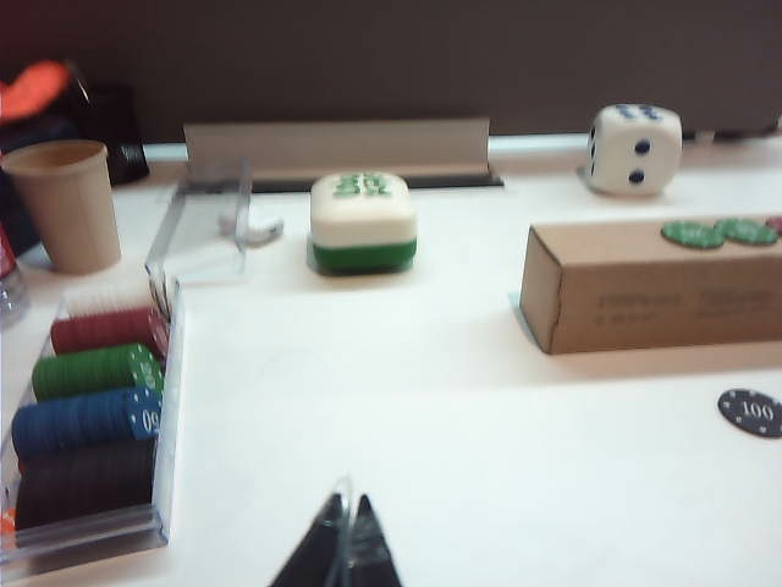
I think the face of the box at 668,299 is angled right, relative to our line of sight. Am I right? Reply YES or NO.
YES

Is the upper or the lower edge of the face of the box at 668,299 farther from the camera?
the lower edge

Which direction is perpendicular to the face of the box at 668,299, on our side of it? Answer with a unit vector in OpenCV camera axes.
x=0.08, y=0.48, z=-0.88

